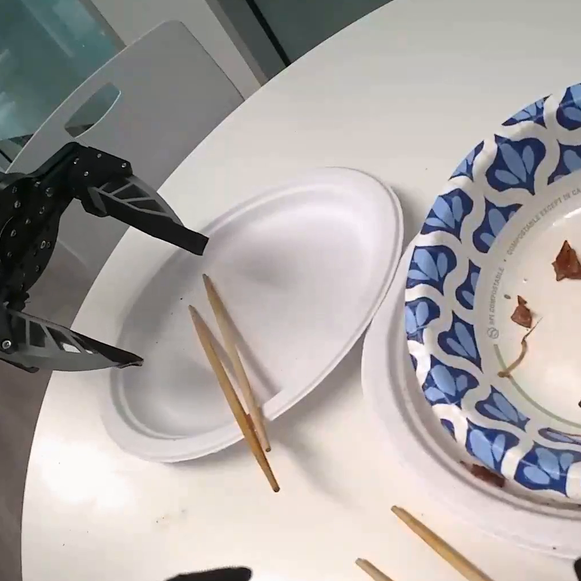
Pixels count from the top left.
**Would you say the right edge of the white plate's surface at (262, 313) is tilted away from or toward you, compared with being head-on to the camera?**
toward me

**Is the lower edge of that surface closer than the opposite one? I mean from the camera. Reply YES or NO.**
YES

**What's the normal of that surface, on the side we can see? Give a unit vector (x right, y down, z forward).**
(-0.54, -0.64, -0.55)

